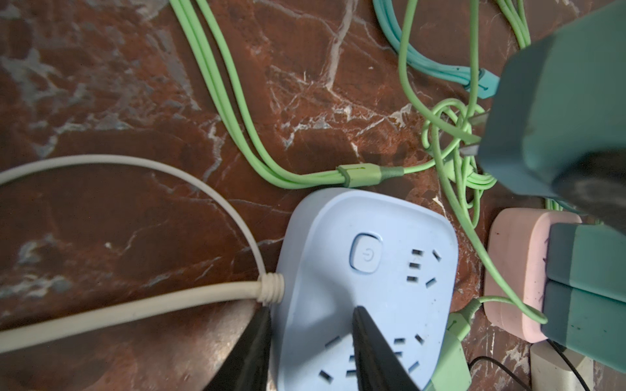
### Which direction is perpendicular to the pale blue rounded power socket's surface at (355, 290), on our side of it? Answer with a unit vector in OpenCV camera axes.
[0.38, 0.07, -0.92]

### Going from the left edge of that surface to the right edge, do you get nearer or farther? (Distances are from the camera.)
Farther.

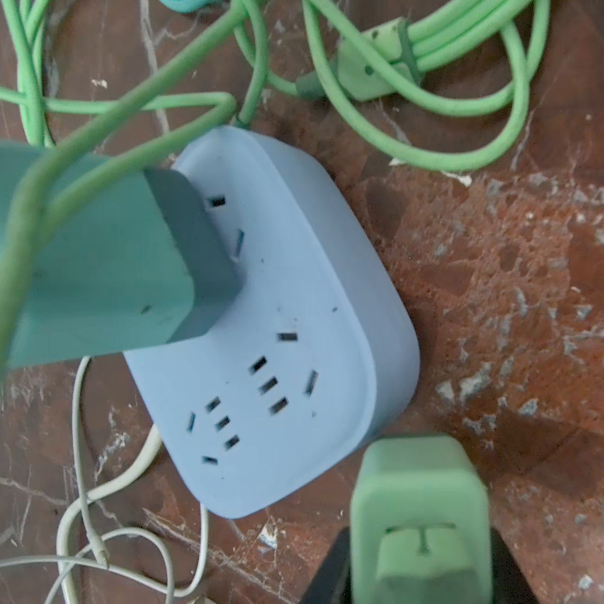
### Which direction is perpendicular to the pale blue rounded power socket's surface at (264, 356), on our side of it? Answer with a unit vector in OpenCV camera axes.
[-0.65, 0.10, -0.75]

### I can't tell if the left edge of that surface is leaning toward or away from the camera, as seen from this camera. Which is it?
Away.

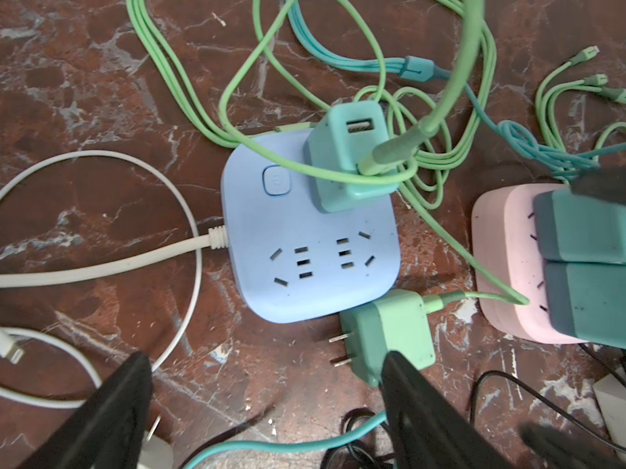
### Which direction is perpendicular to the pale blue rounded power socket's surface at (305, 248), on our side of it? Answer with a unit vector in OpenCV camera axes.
[0.35, -0.06, -0.93]

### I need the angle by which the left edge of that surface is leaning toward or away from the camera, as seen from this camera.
Toward by 19°.

